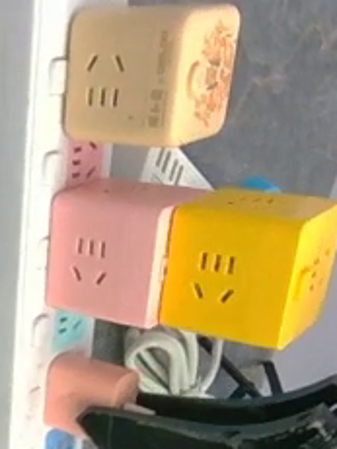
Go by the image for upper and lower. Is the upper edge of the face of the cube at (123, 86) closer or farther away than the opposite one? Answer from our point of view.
Closer.
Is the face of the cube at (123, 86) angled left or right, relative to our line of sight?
Left.
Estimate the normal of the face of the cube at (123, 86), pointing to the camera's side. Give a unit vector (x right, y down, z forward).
x=-0.40, y=0.25, z=-0.88
